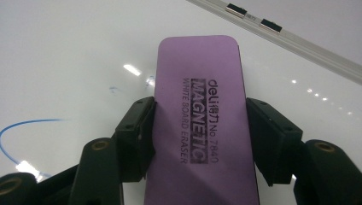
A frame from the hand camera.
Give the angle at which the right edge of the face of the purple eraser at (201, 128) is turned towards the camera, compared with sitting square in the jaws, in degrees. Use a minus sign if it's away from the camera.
5

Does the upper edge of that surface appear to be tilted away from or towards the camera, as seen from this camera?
away

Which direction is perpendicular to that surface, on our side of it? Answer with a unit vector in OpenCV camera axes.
[-0.08, -0.37, -0.93]

